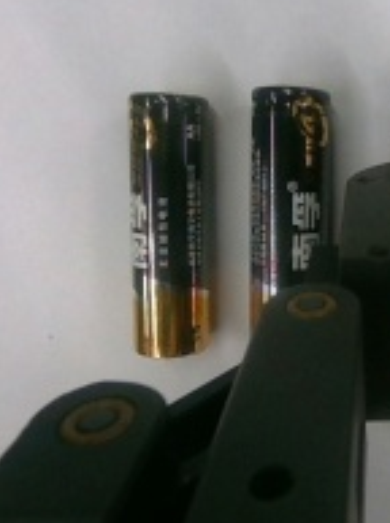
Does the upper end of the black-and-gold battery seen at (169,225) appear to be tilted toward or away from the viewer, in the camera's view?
Toward the viewer
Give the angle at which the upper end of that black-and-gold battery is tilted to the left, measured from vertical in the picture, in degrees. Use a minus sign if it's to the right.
1
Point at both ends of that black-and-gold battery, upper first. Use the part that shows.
(167,94) and (172,356)
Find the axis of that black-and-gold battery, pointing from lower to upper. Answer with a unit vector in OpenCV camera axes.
x=-0.02, y=-0.98, z=-0.19
